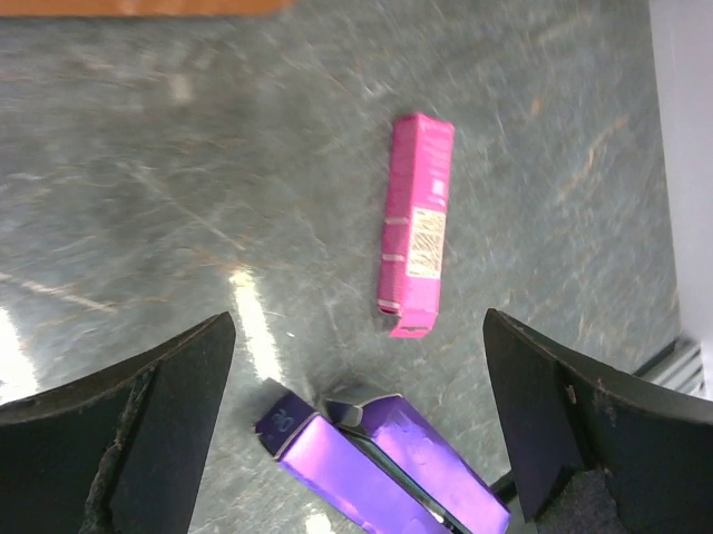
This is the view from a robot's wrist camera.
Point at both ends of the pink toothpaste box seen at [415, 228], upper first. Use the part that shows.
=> [423, 114] and [407, 338]
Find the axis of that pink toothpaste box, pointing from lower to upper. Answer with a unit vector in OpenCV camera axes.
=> (0.07, -1.00, -0.01)
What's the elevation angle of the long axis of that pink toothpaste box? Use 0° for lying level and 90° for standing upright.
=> 0°
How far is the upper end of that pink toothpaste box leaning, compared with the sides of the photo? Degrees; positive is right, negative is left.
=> 4
